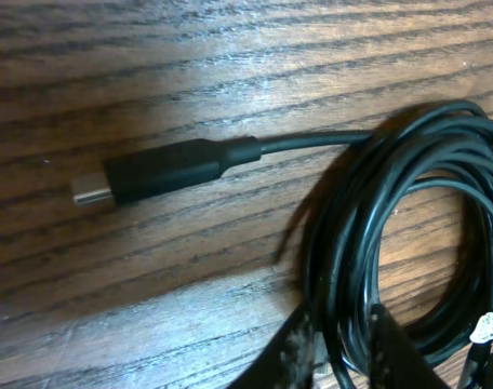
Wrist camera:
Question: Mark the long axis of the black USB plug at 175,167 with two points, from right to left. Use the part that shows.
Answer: 261,146 and 72,194

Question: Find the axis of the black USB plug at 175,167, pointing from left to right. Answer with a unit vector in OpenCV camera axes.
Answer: x=0.92, y=-0.30, z=0.24

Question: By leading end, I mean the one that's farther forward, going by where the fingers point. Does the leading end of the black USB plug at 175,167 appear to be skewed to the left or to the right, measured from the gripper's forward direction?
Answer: Right.

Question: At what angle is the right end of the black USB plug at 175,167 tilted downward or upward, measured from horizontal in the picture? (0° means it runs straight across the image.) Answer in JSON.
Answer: {"direction": "up", "degrees": 14}

